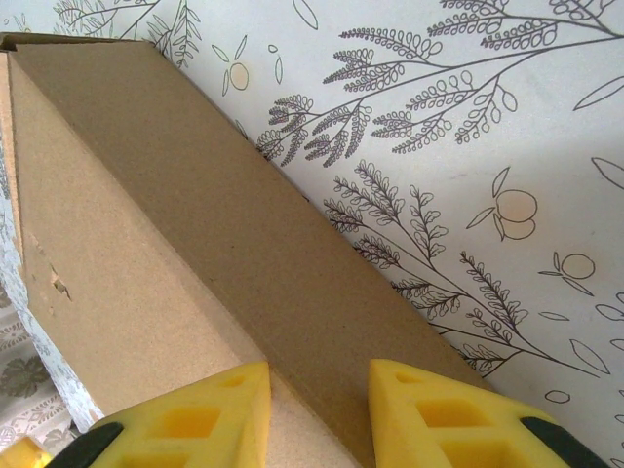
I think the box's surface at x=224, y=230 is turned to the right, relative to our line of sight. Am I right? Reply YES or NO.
YES
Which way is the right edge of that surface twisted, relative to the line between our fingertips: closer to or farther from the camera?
farther from the camera
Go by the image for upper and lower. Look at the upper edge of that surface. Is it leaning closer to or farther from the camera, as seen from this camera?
farther from the camera
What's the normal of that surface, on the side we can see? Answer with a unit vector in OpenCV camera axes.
x=0.42, y=-0.61, z=-0.67
